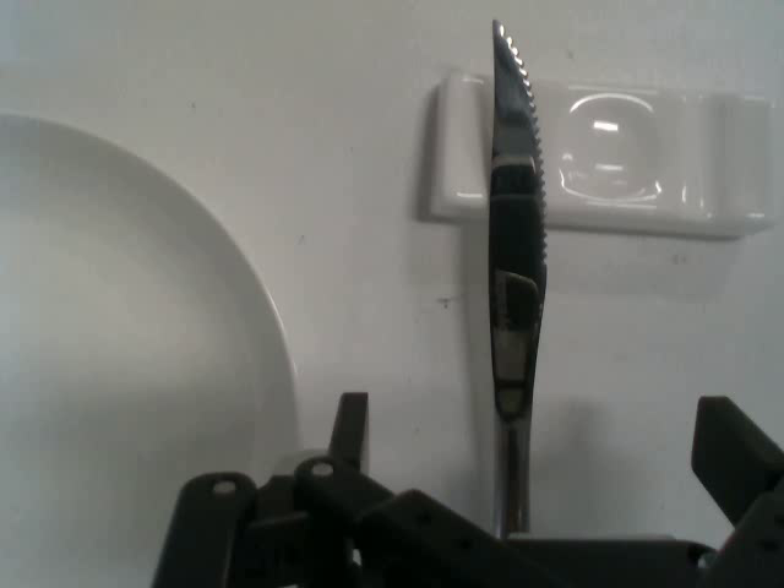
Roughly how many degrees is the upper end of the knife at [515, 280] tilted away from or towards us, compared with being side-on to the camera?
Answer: Towards us by 4 degrees.
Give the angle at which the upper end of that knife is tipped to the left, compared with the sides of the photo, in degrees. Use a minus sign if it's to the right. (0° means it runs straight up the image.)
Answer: 0
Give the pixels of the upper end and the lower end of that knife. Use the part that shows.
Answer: [518, 20] and [514, 537]
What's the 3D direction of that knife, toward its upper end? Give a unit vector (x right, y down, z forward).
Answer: (-0.01, -1.00, -0.08)
